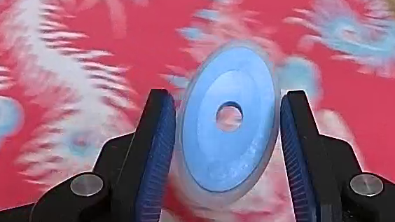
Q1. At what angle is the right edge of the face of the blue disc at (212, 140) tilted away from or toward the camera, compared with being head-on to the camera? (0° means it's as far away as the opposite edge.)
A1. 8° toward

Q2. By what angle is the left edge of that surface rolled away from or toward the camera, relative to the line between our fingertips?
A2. 6° away

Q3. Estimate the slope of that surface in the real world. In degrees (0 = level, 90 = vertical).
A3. 21°

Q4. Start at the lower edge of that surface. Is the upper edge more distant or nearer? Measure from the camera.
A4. More distant

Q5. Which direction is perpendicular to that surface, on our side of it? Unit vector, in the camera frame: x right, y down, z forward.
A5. [-0.16, -0.37, -0.92]

